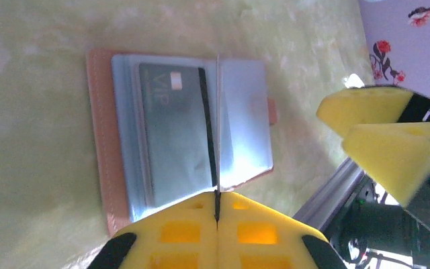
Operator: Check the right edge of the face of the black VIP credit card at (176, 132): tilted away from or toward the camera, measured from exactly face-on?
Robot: Away.
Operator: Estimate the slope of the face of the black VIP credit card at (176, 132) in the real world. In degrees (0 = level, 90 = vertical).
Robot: 1 degree.
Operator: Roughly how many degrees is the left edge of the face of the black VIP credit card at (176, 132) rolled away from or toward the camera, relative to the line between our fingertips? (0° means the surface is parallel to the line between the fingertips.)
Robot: Toward by 45 degrees.
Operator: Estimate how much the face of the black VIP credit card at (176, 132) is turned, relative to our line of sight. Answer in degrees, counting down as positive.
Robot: -3
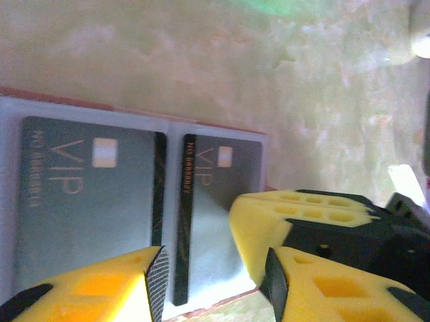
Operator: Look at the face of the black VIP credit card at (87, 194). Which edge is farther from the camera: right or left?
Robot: Right.
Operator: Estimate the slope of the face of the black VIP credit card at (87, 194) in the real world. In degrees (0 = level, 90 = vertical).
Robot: 2 degrees.
